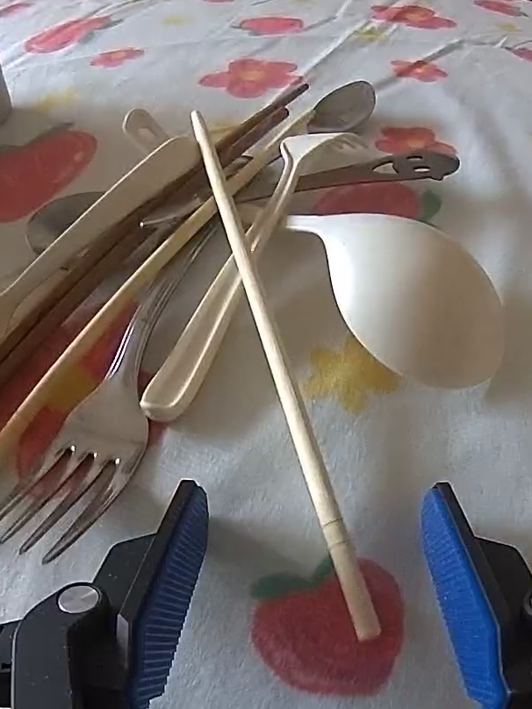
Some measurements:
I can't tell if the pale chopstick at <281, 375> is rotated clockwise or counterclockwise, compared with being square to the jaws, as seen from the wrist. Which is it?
CCW
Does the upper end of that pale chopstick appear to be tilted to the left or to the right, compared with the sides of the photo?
left
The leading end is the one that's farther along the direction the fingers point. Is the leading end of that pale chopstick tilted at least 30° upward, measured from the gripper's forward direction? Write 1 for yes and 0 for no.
1
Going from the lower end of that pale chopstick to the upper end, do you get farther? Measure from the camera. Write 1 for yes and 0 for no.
1
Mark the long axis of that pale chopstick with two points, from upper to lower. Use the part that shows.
<195, 110> and <373, 638>
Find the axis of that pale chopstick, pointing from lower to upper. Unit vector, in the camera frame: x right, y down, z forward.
x=-0.27, y=-0.83, z=0.49
